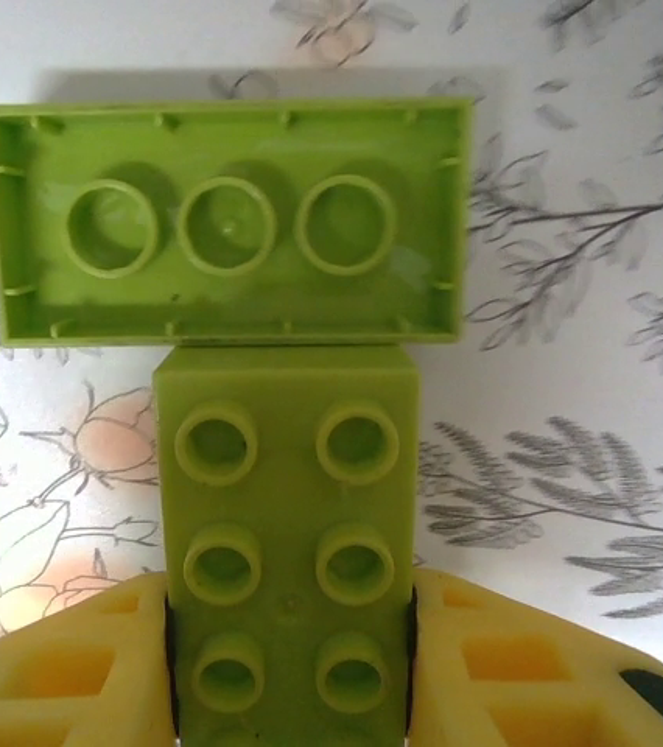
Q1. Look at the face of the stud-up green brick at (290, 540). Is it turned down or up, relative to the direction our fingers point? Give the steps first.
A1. Normal (right, down, forward): (0.04, 0.20, -0.98)
Fingers: (-0.08, -0.42, 0.90)
Result: up

